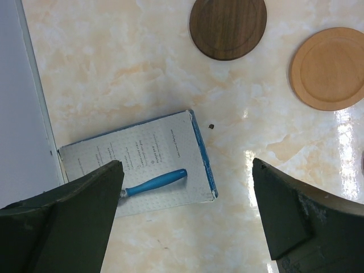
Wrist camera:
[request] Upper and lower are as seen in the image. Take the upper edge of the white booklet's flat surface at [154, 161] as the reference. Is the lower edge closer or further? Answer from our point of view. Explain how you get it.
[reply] Normal (right, down, forward): [-0.20, 0.15, -0.97]
Result: further
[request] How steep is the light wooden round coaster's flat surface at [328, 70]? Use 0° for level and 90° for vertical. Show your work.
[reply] Normal (right, down, forward): [-0.20, 0.14, -0.97]
Up: [-0.21, 0.14, -0.97]
Result: 1 degree
